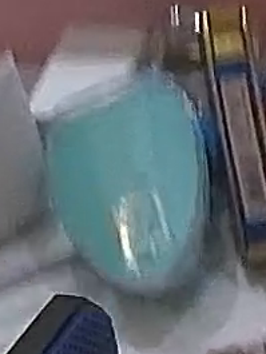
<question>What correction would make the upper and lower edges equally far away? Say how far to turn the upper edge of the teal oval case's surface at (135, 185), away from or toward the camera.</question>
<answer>turn it toward the camera by 25 degrees</answer>
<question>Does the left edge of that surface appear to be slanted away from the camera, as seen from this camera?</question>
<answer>yep</answer>
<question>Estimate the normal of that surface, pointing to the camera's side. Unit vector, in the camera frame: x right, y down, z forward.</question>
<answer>[-0.33, -0.40, -0.85]</answer>
